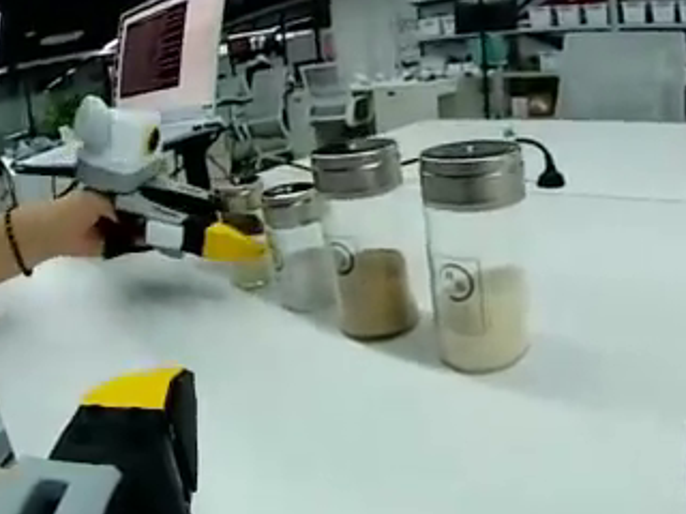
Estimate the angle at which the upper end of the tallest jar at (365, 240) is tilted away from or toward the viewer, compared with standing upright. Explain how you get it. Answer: Ends: upper (349, 142); lower (383, 338)
Axis, lower to upper (right, down, forward): [-0.17, -0.90, -0.41]
Up: [-0.15, -0.91, -0.39]
Result: 2 degrees toward
